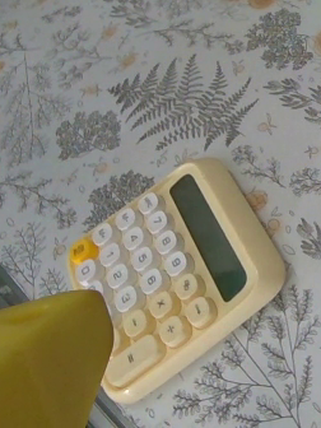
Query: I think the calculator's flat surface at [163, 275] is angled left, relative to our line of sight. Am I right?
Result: yep
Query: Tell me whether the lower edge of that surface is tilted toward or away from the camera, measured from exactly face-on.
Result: toward the camera
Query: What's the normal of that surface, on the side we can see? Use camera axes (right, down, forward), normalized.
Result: [-0.48, -0.42, -0.77]
